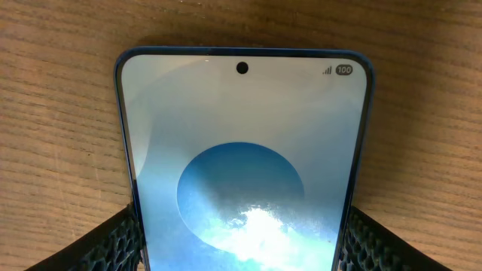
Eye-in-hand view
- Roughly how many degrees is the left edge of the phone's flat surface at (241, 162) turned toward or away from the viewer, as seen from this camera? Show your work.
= Normal (right, down, forward): [-0.03, 0.36, -0.93]
Result: 2° away.
